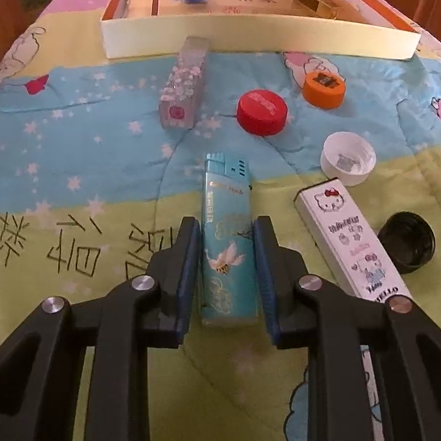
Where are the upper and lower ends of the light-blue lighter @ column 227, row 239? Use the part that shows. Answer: column 227, row 153 and column 227, row 324
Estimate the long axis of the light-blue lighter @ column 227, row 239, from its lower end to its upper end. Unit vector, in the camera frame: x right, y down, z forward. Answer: (0.01, -0.92, 0.39)
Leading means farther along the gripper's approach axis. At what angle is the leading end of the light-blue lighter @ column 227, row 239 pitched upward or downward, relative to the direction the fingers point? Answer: upward by 38°
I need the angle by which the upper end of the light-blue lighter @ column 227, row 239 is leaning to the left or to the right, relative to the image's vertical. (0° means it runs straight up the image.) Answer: 0°
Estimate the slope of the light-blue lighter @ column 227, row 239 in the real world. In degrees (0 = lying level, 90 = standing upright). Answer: 5°
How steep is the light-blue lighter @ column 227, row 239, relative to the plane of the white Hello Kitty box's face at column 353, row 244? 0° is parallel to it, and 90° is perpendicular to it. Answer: 5°
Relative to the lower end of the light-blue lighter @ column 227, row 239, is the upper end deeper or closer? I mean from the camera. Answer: deeper
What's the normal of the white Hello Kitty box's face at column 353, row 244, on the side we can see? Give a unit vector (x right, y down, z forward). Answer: (0.03, -0.47, -0.88)
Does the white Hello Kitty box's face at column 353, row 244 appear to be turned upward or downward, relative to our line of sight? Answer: upward
